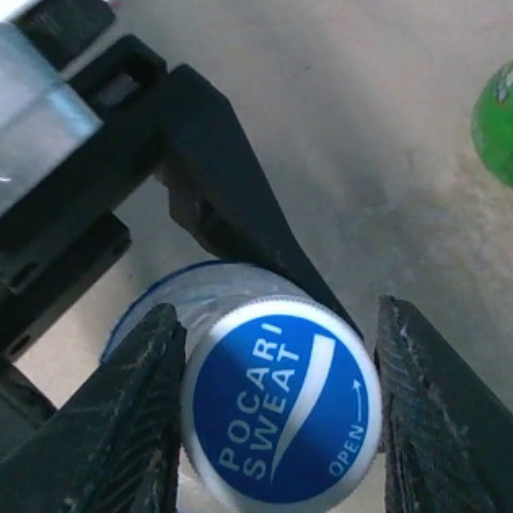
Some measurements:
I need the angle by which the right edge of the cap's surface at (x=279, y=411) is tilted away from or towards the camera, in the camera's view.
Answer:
4° away
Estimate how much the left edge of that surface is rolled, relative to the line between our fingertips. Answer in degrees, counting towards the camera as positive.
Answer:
4
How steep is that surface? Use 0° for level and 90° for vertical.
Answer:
12°
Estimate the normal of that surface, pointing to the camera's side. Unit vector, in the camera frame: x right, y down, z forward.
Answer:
(0.03, -0.09, -1.00)
